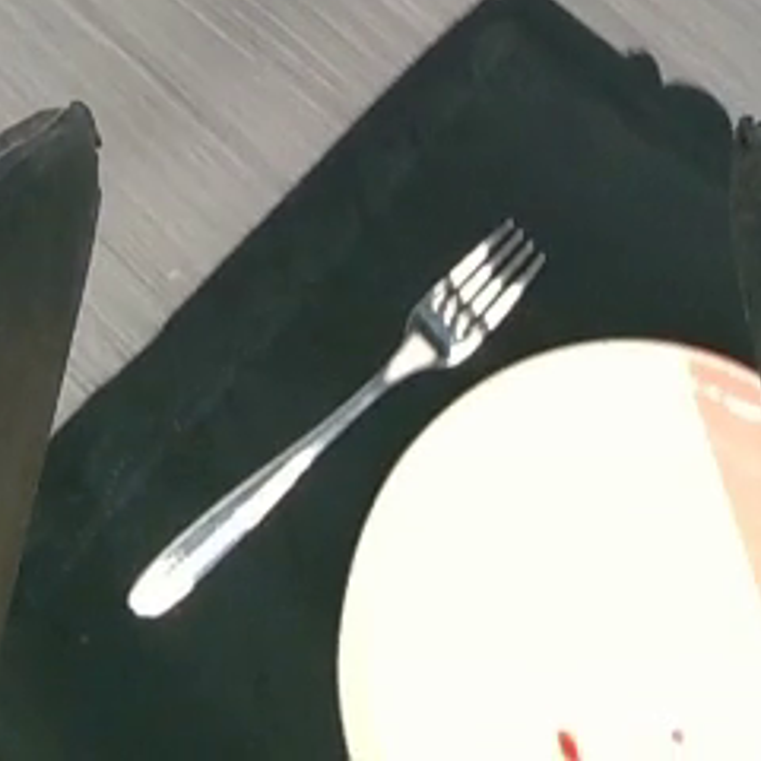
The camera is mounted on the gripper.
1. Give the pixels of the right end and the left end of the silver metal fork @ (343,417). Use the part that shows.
(534,243) and (131,610)
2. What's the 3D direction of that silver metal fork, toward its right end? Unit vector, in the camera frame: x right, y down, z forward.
(0.75, -0.65, 0.12)
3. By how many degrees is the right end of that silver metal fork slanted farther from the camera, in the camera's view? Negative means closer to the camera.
5
